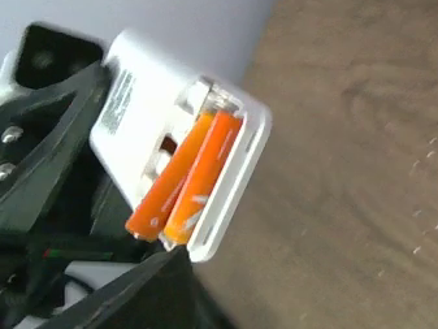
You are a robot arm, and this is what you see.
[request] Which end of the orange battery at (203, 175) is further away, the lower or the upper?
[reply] Lower
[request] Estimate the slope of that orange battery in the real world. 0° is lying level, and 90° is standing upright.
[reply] 3°
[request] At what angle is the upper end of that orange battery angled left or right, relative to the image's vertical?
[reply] Right by 25°
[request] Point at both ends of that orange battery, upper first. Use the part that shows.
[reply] (231, 113) and (173, 241)
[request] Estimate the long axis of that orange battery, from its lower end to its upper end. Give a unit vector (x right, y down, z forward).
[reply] x=0.38, y=-0.90, z=-0.21
